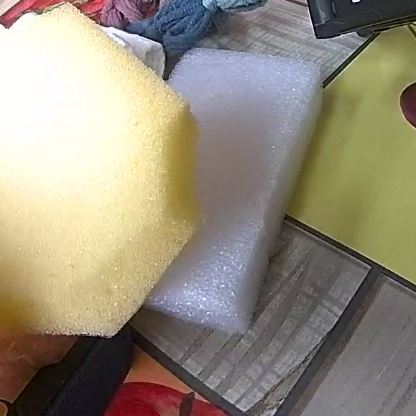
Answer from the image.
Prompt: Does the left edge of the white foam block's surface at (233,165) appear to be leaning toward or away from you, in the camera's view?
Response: Away from me

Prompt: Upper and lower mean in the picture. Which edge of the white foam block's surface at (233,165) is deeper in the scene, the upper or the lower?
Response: The upper edge

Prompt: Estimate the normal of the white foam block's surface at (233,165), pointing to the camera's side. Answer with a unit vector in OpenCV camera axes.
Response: [-0.18, -0.49, -0.85]

